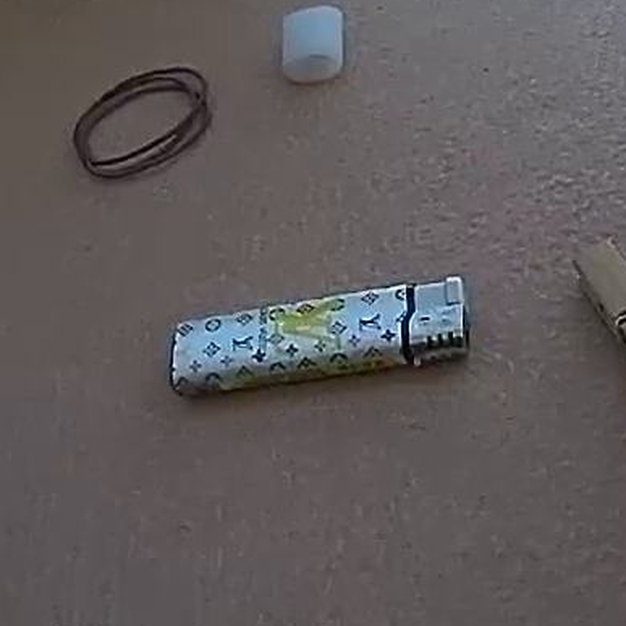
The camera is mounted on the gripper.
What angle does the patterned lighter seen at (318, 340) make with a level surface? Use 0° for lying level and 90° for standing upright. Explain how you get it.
Ends: right (471, 316); left (166, 365)
Axis, left to right (right, down, forward): (0.96, -0.16, -0.22)
Up: (-0.28, -0.57, -0.77)
Result: 0 degrees
